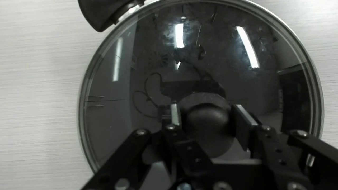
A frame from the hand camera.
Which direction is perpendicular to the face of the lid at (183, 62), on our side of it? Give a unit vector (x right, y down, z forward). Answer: x=-0.04, y=0.13, z=-0.99
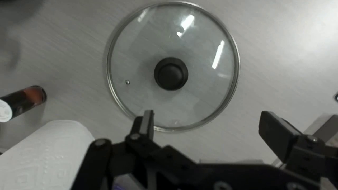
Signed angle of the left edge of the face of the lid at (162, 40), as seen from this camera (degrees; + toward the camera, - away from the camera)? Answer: -6
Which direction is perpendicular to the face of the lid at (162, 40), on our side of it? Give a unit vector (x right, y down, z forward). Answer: x=-0.07, y=0.29, z=-0.96
